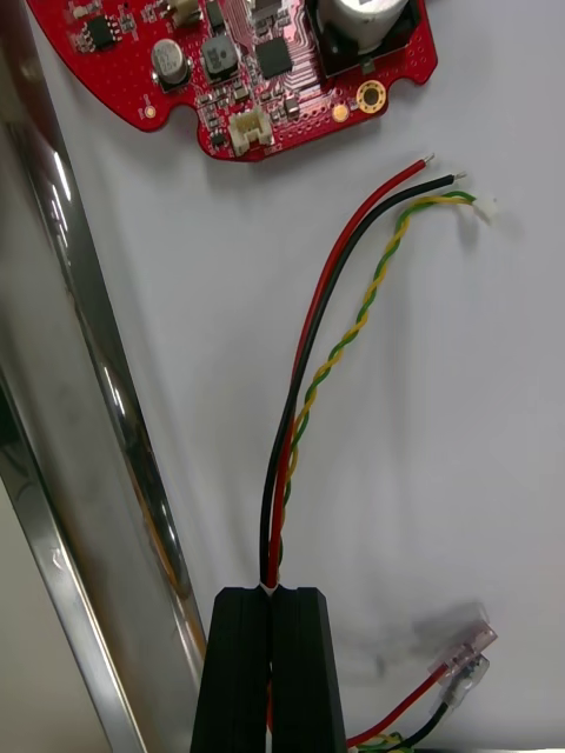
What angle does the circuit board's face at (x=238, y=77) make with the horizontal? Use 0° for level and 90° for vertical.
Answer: 9°.
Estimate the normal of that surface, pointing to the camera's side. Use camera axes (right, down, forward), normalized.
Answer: (0.02, 0.27, -0.96)
